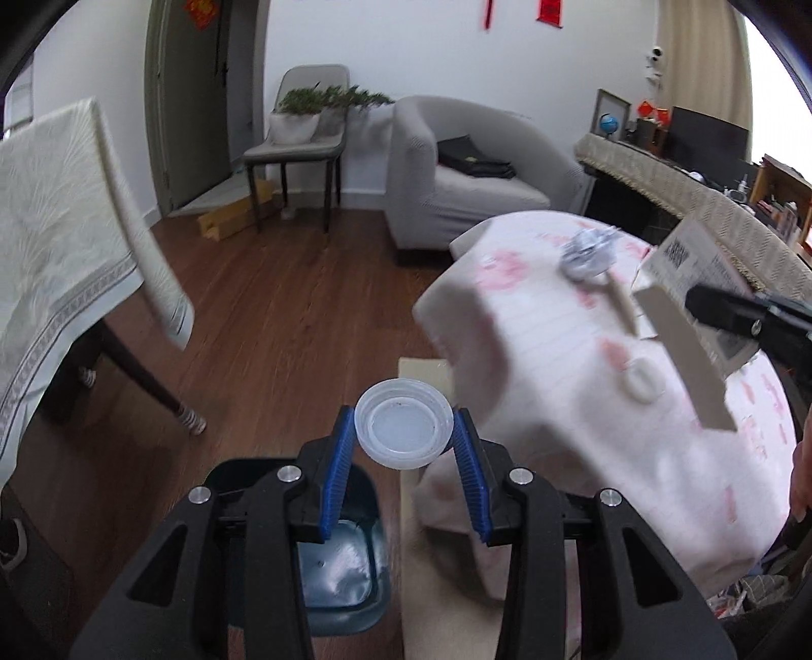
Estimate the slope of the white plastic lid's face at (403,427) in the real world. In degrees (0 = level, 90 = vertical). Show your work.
Normal (right, down, forward): [-0.01, -0.54, -0.84]
Up: [0.09, -0.73, -0.68]
Result: 15°

